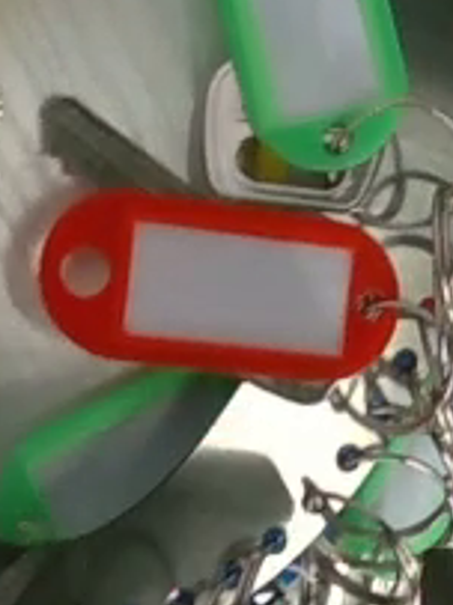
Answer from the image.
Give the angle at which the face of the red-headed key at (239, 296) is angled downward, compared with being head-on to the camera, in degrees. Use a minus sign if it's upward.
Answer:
0
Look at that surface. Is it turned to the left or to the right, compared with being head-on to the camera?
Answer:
Right.
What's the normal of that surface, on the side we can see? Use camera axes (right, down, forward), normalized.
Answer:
x=0.32, y=0.00, z=-0.95
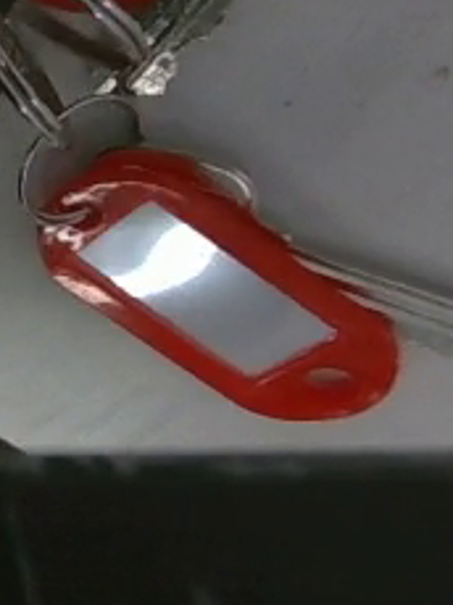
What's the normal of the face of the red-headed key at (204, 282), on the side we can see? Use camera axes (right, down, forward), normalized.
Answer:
x=0.07, y=0.63, z=-0.77
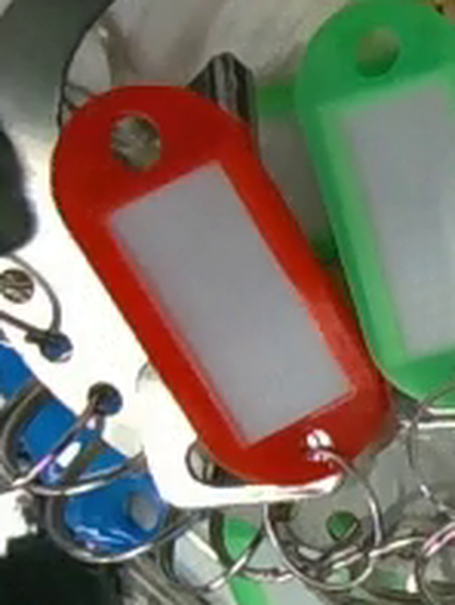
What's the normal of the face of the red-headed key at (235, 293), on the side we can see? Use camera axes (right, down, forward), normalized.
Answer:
x=-0.26, y=0.04, z=-0.96
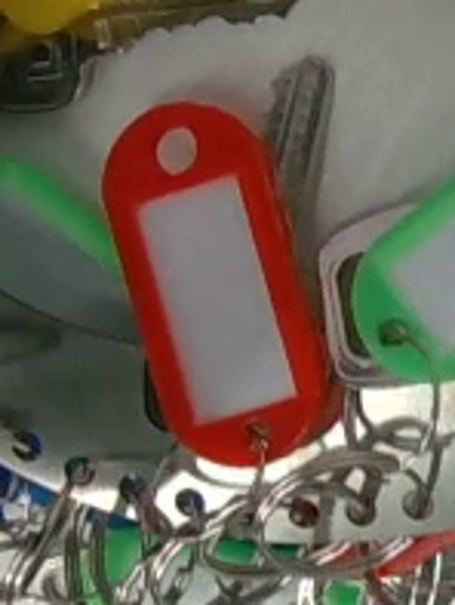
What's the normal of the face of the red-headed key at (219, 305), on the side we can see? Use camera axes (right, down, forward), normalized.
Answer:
x=-0.35, y=0.01, z=-0.94
